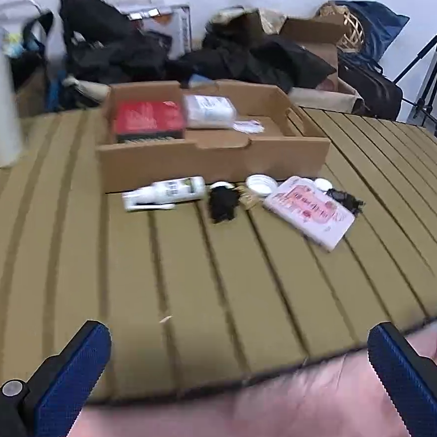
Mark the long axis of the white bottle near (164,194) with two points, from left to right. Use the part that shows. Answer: (124,204) and (205,184)
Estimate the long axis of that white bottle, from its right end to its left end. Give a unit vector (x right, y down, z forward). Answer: [-0.95, 0.23, -0.21]
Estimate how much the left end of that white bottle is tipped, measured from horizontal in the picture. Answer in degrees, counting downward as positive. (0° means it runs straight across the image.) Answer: 13
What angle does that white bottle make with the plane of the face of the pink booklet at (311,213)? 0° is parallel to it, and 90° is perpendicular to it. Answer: 3°
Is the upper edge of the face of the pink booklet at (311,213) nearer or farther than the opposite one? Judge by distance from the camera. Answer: farther
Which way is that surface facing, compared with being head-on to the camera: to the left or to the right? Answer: right
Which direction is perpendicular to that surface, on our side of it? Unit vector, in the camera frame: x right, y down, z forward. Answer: [0.09, -0.62, -0.78]
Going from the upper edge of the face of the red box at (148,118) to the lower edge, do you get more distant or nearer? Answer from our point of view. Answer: nearer
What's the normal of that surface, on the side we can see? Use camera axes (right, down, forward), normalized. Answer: [0.11, -0.68, -0.73]
